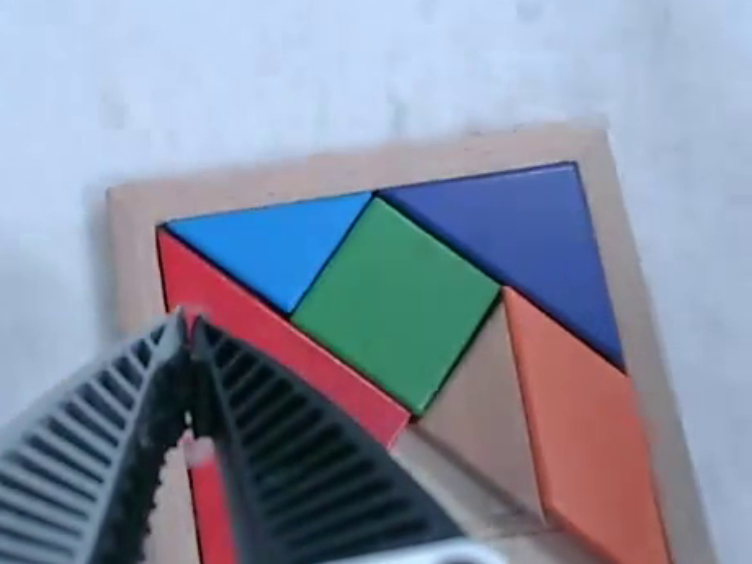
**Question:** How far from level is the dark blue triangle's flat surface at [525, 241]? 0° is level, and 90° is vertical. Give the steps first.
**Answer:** Normal (right, down, forward): [0.27, -0.14, -0.95]
Up: [0.25, -0.11, -0.96]
Result: 2°.

